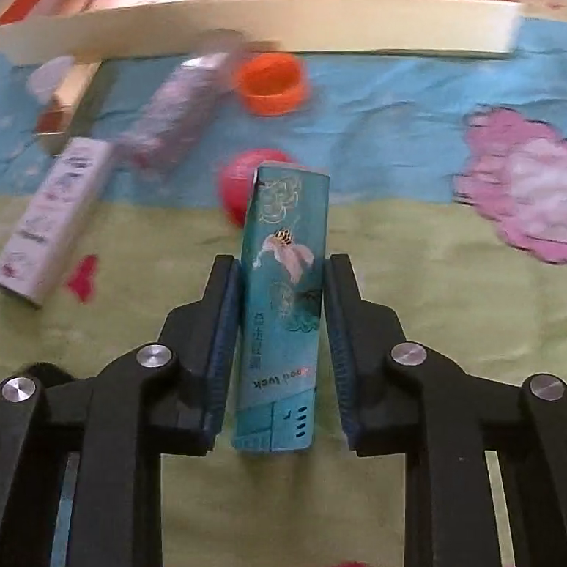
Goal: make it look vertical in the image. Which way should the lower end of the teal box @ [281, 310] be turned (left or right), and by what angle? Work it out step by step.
Ends: lower [267, 452]; upper [294, 165]
Result: Turn it 5° right
